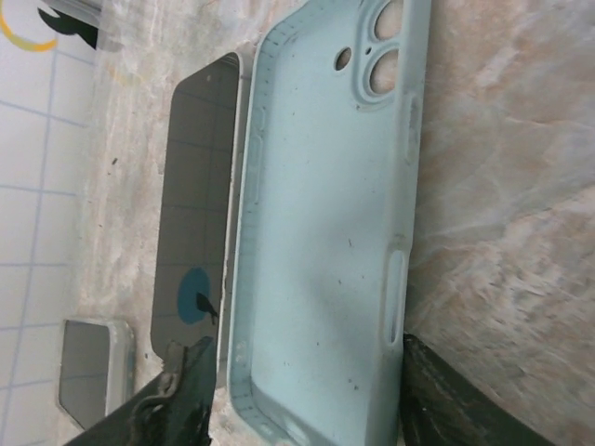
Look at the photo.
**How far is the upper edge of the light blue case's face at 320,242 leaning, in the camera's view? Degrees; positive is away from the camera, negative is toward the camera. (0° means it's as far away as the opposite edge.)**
5

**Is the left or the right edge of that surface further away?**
The left edge

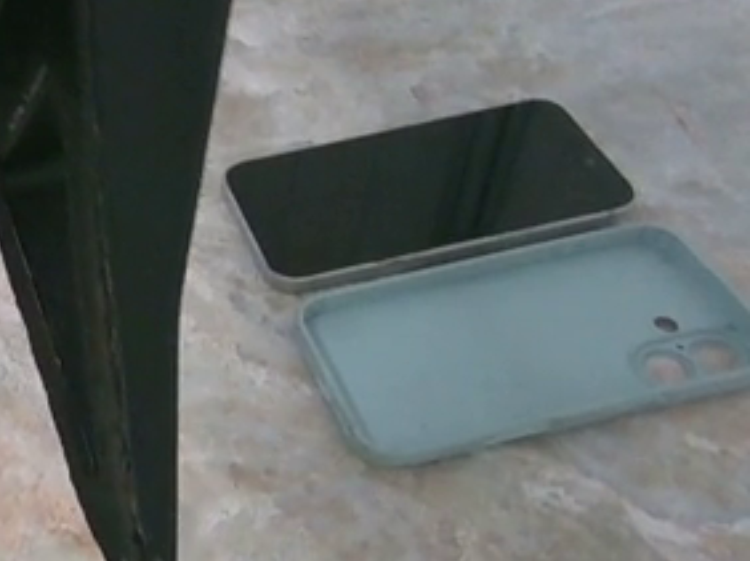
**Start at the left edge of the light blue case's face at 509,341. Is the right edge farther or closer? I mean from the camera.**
Farther

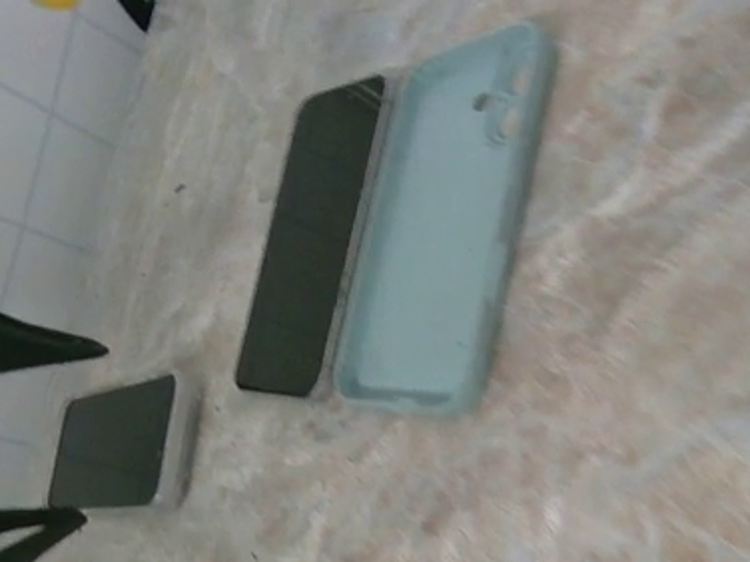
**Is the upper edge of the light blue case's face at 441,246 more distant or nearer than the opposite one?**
More distant

